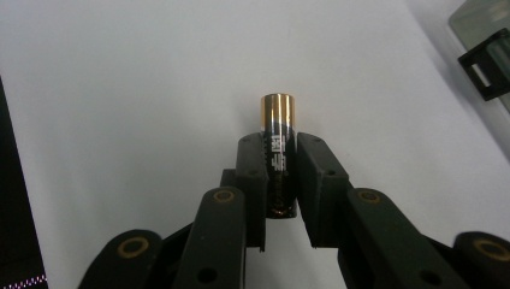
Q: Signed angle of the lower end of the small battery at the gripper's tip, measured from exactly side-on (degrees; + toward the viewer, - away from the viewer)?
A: 1
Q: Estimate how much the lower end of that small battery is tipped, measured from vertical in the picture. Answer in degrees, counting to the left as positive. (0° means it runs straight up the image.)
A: -2
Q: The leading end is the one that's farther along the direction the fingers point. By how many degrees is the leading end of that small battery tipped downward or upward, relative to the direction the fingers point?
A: Up by 68 degrees.
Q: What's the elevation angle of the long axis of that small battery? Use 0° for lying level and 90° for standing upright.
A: 8 degrees.
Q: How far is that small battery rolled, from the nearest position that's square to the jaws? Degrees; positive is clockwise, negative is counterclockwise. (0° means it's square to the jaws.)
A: -2
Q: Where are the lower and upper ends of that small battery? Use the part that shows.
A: [282, 218] and [277, 94]
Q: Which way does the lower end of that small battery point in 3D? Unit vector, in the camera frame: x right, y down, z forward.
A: x=0.03, y=1.00, z=-0.06
